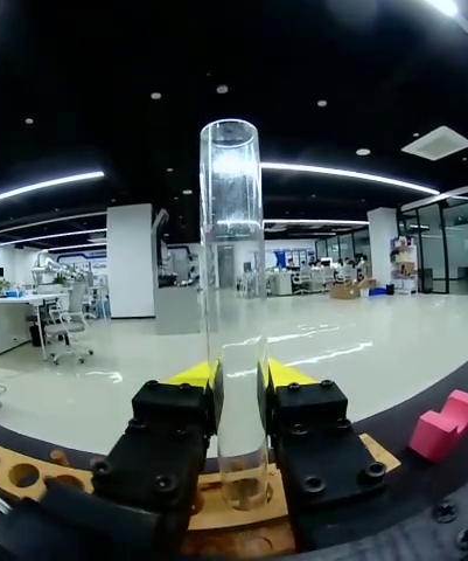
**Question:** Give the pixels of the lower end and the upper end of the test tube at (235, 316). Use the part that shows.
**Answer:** (246, 509) and (230, 119)

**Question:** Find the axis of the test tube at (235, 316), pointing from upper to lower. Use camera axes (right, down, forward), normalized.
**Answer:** [0.04, 1.00, -0.03]

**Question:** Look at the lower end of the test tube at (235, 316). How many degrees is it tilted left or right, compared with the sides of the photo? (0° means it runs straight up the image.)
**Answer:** 2° right.

